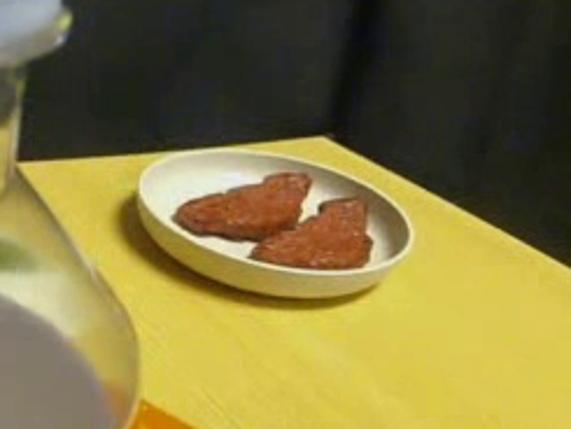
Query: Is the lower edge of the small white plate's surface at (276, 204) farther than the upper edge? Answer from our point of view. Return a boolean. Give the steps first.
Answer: Normal (right, down, forward): (0.26, -0.85, -0.45)
Result: false
